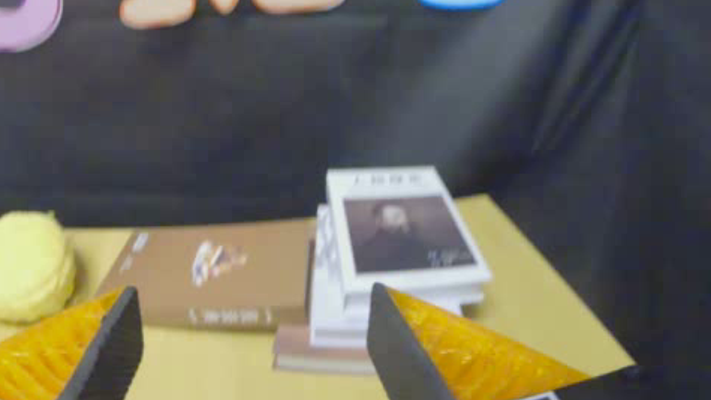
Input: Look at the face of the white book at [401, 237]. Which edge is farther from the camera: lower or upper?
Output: The upper edge.
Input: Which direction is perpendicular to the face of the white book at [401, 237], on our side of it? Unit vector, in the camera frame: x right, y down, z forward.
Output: x=0.04, y=-0.84, z=-0.54
